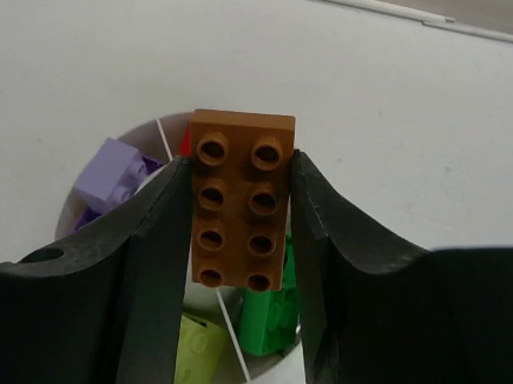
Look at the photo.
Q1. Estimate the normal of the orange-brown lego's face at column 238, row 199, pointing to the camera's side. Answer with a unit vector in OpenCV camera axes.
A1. (-0.04, 0.47, -0.88)

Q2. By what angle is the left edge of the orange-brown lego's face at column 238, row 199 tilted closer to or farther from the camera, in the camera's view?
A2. 5° farther

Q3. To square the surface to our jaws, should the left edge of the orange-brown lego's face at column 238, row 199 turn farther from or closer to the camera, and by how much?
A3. Turn it 2° closer to the camera

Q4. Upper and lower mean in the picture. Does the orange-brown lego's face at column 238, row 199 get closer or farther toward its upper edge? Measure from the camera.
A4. Closer

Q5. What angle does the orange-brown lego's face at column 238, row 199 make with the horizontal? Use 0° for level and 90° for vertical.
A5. 50°

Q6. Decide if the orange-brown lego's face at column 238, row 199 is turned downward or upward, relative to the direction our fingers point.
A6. Up

